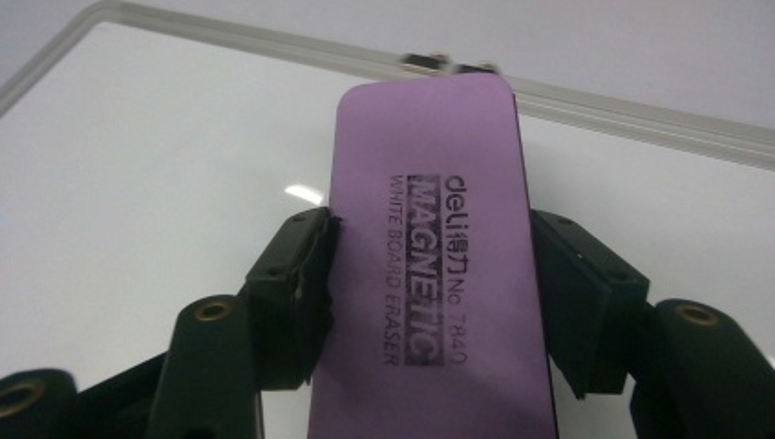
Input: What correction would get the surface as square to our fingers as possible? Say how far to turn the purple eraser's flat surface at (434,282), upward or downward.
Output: Turn it 37° down
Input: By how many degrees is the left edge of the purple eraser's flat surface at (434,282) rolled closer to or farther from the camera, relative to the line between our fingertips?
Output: 10° farther
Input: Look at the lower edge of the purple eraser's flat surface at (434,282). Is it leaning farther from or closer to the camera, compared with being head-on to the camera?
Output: Closer
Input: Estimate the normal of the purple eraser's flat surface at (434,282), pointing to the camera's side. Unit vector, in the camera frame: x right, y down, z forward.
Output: x=-0.16, y=-0.33, z=-0.93
